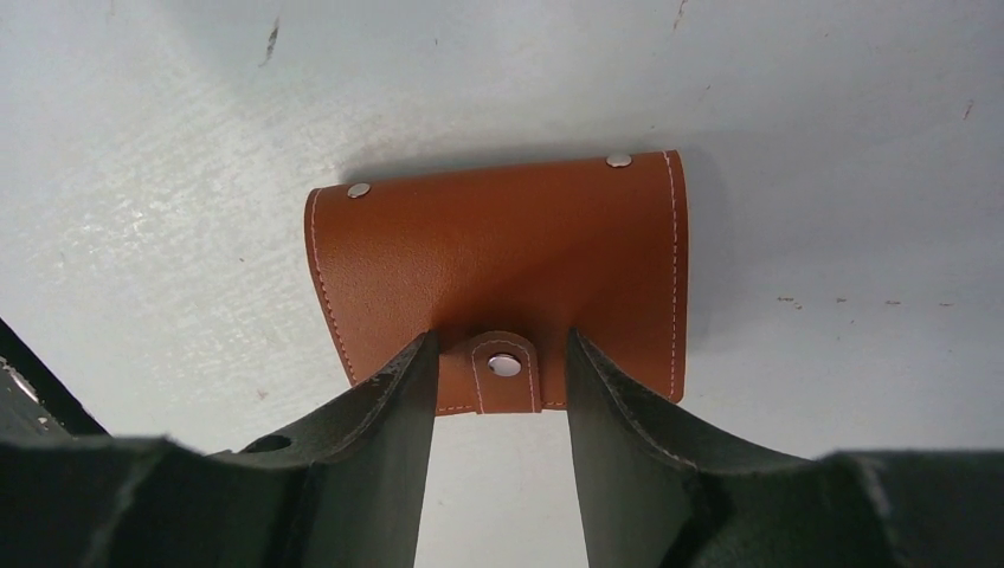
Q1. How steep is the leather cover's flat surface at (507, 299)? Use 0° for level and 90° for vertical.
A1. 3 degrees.

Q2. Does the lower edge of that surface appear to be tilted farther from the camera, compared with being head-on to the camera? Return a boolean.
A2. True

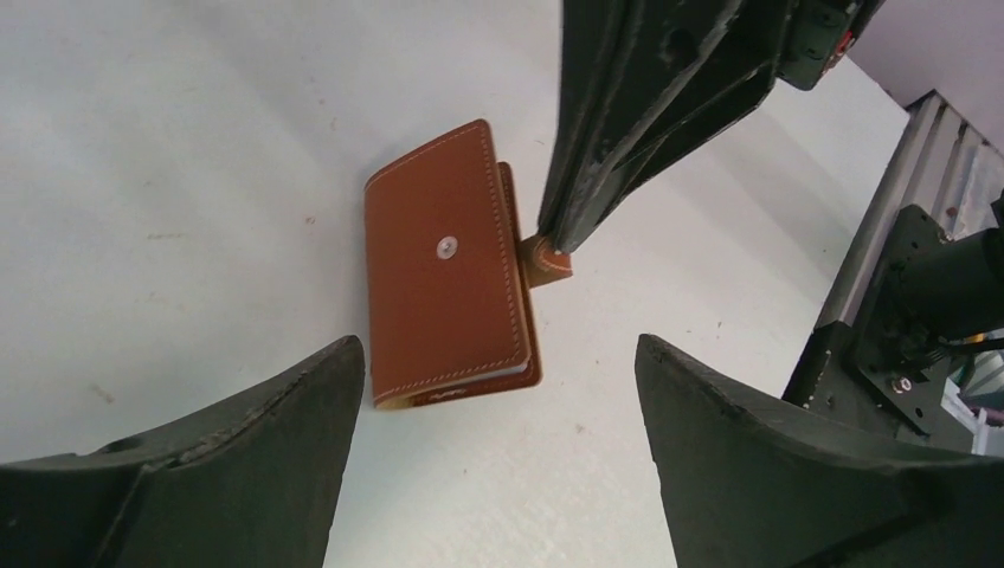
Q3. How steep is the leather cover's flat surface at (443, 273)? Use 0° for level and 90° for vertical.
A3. 51 degrees.

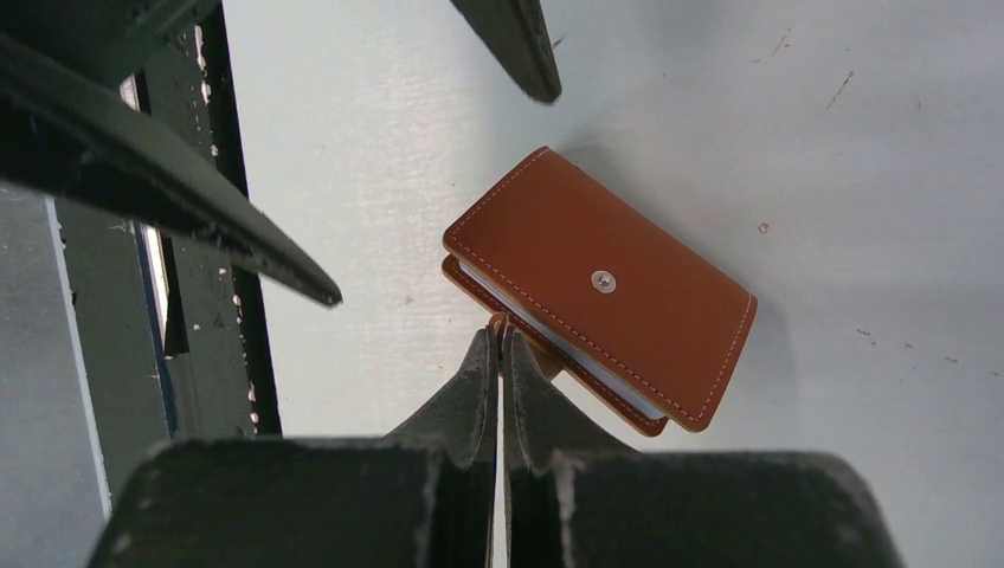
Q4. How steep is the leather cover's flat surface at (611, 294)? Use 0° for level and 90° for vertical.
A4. 48 degrees.

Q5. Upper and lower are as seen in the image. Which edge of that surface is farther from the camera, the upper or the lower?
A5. The upper edge.

